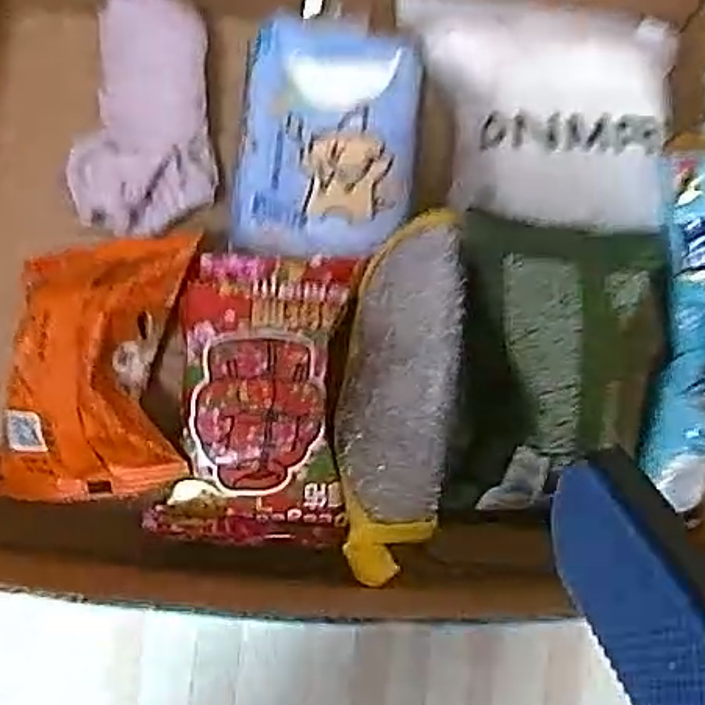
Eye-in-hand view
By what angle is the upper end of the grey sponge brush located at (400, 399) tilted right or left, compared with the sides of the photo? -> 6 degrees right
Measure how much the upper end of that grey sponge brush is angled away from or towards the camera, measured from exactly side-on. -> 8 degrees away
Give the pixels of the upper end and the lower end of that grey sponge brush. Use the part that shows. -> (417, 208) and (376, 588)
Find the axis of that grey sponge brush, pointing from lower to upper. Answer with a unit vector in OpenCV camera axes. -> (0.10, -0.98, 0.18)
